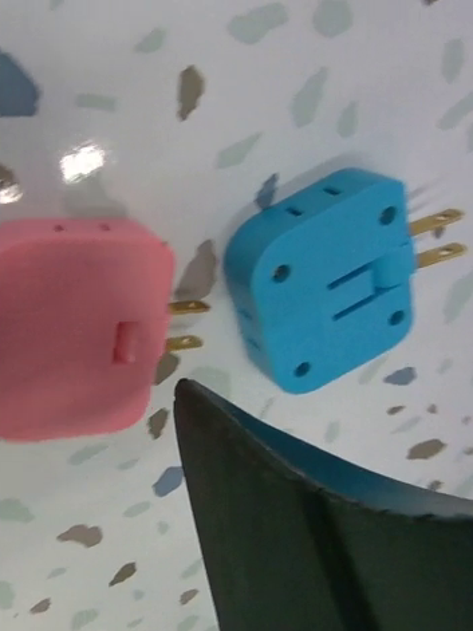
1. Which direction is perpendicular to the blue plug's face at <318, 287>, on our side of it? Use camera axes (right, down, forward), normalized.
x=0.50, y=0.44, z=-0.74
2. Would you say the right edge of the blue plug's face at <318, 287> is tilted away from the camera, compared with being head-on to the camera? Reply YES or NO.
YES
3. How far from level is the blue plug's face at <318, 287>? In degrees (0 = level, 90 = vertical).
1°
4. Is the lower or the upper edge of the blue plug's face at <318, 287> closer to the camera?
upper
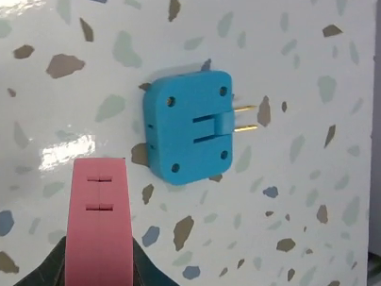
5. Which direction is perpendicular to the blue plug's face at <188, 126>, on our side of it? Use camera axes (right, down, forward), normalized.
x=0.55, y=0.18, z=-0.81
